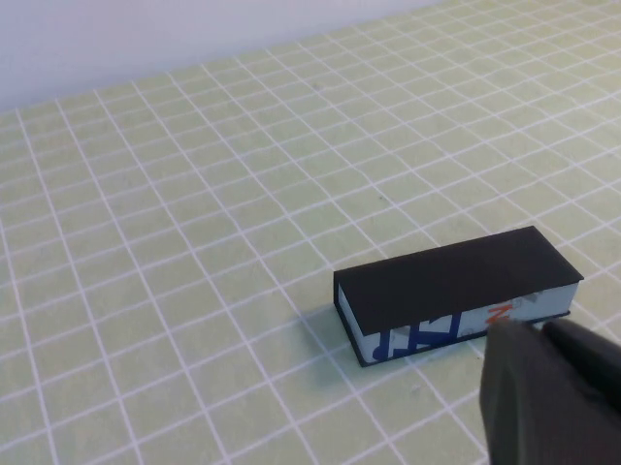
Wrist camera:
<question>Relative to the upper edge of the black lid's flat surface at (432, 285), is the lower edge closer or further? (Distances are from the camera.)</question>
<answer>Closer.</answer>
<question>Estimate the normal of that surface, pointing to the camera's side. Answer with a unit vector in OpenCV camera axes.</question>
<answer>x=-0.08, y=-0.72, z=-0.69</answer>
